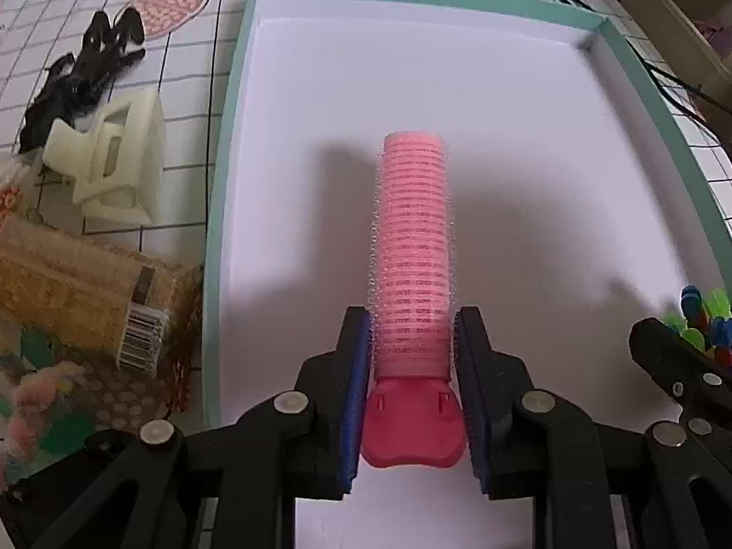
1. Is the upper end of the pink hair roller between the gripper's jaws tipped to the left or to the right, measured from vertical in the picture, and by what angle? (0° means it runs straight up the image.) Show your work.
Ends: upper x=410, y=132; lower x=412, y=469
Result: 0 degrees
